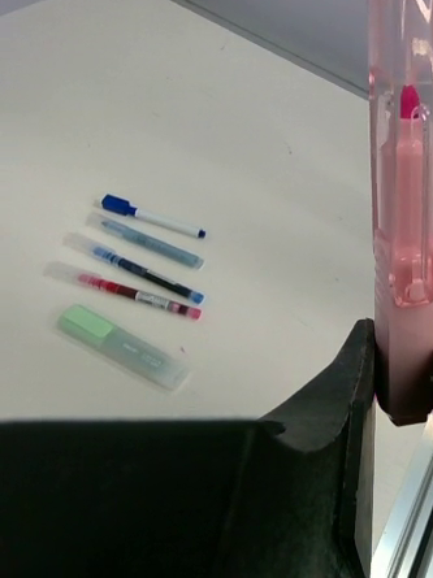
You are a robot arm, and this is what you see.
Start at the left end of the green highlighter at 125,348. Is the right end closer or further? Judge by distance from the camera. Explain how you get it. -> Ends: right 181,381; left 64,313
Axis, left to right (right, down, forward): (0.81, 0.51, -0.30)
Result: Closer
